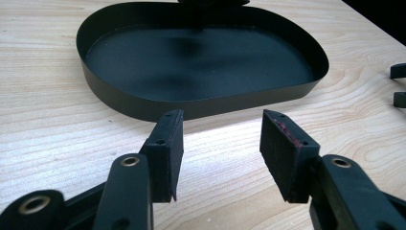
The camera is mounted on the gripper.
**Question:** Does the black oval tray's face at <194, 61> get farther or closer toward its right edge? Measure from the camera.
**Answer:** Farther.

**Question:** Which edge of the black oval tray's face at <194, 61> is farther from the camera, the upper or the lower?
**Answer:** Upper.

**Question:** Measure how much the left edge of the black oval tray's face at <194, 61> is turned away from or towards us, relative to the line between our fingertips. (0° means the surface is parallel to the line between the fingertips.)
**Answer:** Towards by 14°.

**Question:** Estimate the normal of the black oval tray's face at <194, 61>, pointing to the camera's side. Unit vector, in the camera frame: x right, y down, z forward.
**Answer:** (0.24, -0.58, -0.78)

